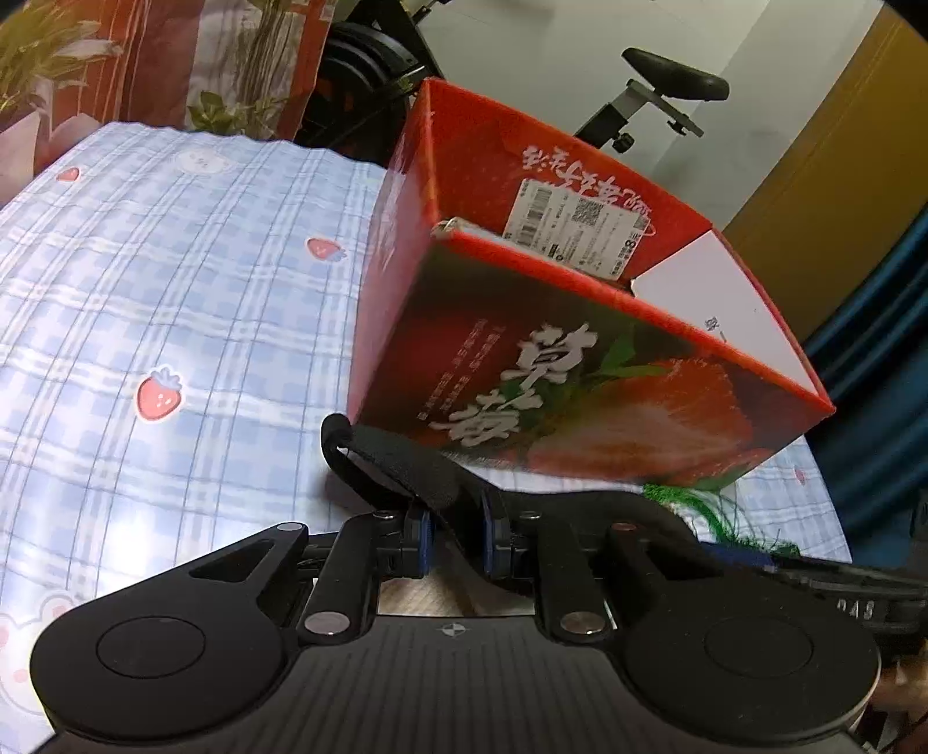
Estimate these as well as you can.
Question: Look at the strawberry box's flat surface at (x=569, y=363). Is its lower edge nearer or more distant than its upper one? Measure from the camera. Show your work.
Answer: Normal (right, down, forward): (0.06, 0.77, -0.63)
Result: More distant.

